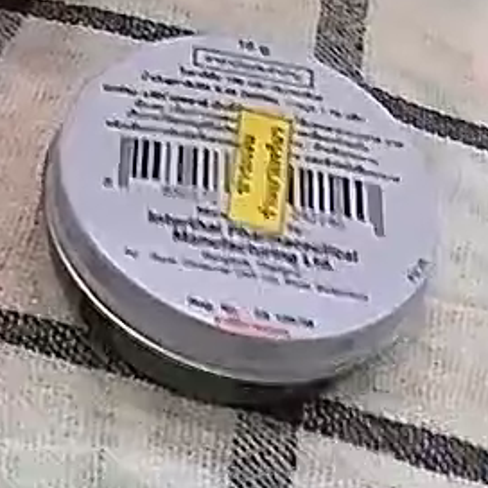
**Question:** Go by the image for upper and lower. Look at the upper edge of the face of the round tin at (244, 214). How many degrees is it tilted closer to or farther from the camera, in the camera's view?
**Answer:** 36 degrees farther from the camera

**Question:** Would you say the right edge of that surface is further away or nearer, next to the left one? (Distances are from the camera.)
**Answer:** further away

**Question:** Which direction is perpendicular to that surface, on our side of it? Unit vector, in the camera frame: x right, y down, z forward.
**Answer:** [0.23, -0.55, -0.80]

